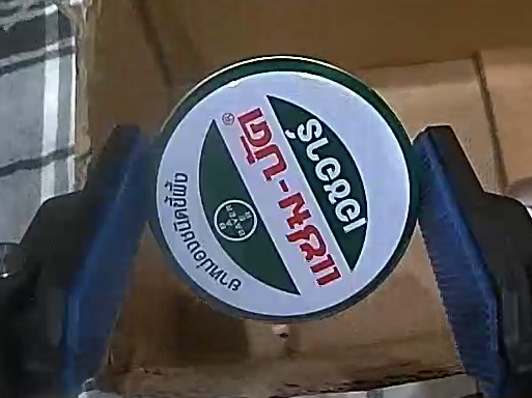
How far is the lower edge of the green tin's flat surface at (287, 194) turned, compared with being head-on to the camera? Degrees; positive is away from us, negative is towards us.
8

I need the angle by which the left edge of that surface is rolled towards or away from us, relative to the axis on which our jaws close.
0°.

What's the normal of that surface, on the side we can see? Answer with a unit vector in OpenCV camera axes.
x=-0.01, y=0.15, z=-0.99

